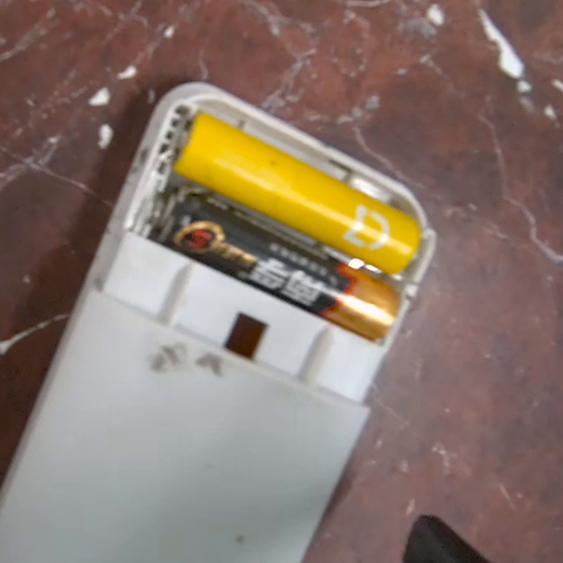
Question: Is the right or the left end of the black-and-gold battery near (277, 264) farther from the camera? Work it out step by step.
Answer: Ends: right (394, 321); left (170, 212)
Axis, left to right (right, down, forward): [0.84, 0.38, 0.39]
Result: The right end

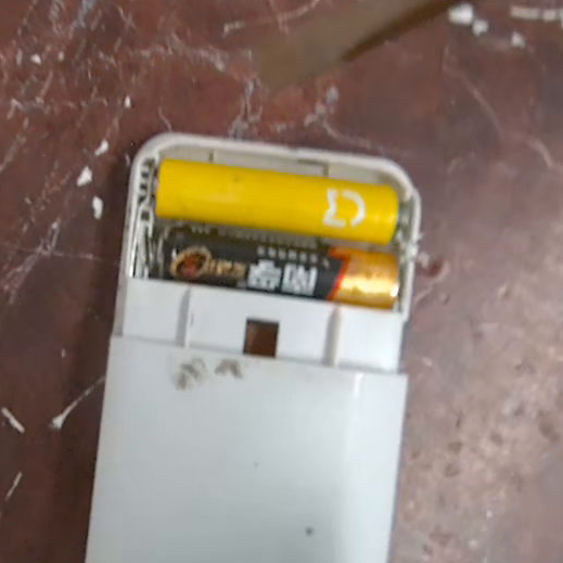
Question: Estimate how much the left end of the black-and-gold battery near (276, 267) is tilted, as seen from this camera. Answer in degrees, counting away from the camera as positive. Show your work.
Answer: Ends: left (159, 251); right (399, 285)
Axis, right to left (right, down, forward): [-0.98, -0.13, -0.16]
Result: -9

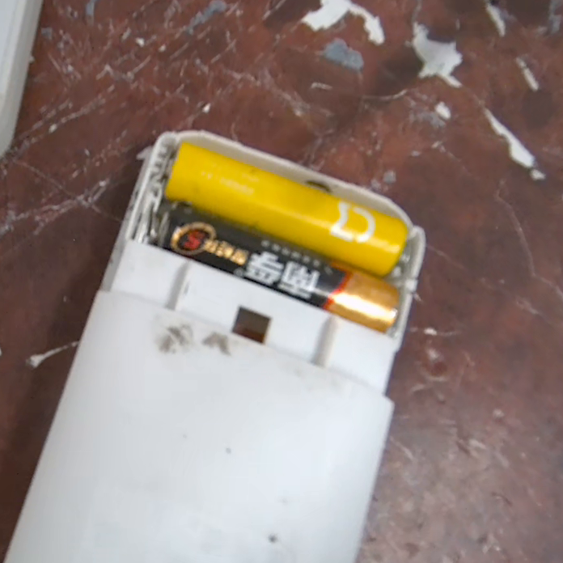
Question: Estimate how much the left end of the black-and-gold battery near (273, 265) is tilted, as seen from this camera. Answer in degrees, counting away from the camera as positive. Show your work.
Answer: Ends: left (161, 220); right (398, 315)
Axis, right to left (right, down, forward): [-0.90, -0.37, -0.21]
Result: -12

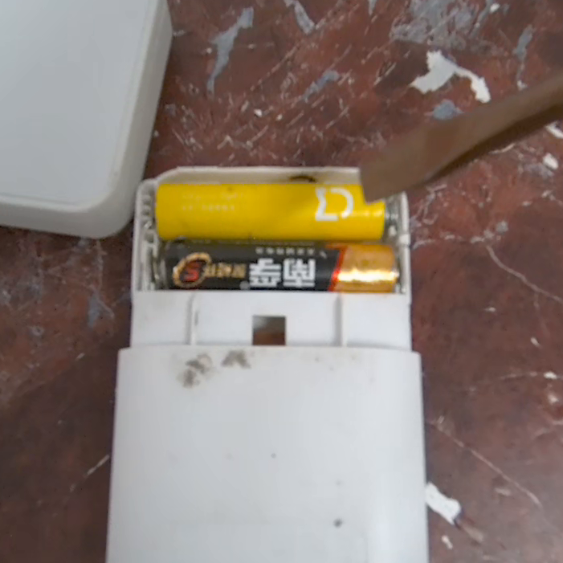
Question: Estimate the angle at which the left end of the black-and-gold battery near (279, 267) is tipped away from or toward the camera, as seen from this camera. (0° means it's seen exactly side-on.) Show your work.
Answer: Ends: left (160, 266); right (399, 269)
Axis, right to left (right, down, forward): [-1.00, -0.02, 0.01]
Result: 1 degree away from the camera

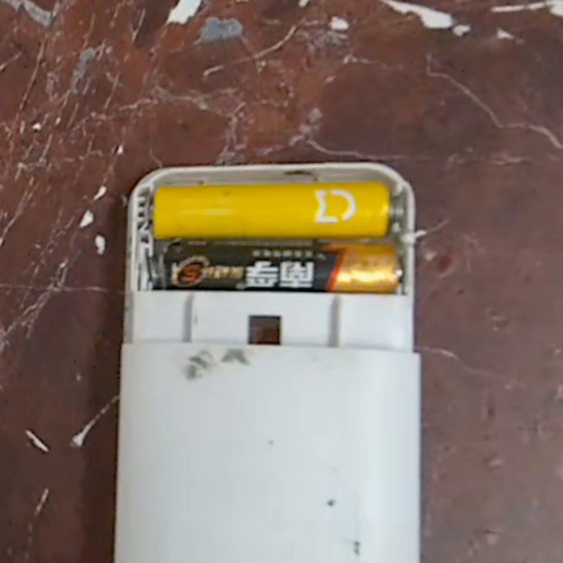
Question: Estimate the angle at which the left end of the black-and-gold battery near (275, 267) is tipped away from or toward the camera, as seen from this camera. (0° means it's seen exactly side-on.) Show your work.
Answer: Ends: left (160, 267); right (401, 267)
Axis, right to left (right, down, forward): [-0.99, -0.02, -0.11]
Result: 6 degrees toward the camera

